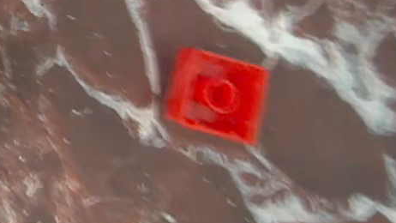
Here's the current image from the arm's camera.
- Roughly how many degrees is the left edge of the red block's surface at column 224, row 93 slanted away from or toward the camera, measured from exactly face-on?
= Toward by 17 degrees
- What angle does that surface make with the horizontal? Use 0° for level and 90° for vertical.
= 10 degrees
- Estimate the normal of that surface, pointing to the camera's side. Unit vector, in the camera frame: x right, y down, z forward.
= [0.25, 0.10, -0.96]
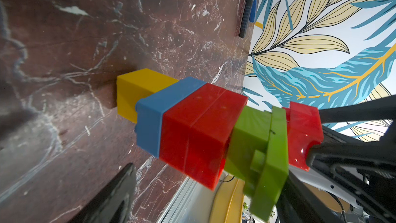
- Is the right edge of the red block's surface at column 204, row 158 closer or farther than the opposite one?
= Closer
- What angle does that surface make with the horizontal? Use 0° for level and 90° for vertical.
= 88 degrees
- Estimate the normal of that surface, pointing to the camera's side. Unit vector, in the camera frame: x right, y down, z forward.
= [-0.42, 0.34, -0.84]
